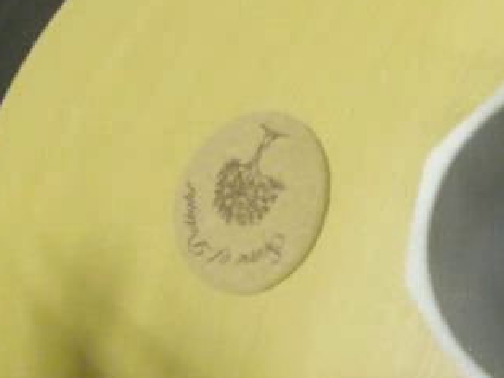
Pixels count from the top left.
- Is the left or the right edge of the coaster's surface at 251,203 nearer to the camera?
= The right edge
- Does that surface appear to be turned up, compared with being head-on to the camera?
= Yep
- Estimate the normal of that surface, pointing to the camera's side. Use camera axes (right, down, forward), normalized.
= (-0.59, -0.35, -0.73)
